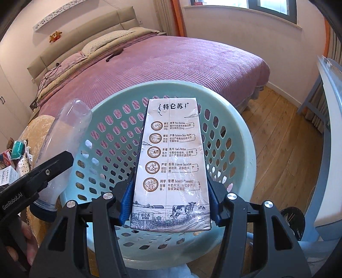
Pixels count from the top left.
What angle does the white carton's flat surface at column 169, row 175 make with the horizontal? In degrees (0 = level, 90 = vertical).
8 deg.
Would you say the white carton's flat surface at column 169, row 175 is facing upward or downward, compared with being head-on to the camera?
Upward.
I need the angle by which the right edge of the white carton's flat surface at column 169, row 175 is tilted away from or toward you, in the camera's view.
Toward me by 2 deg.
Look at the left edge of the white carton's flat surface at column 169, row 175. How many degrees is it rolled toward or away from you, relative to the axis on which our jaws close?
Away from me by 2 deg.
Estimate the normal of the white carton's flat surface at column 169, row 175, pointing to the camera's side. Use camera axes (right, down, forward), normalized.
(-0.03, -0.59, -0.80)
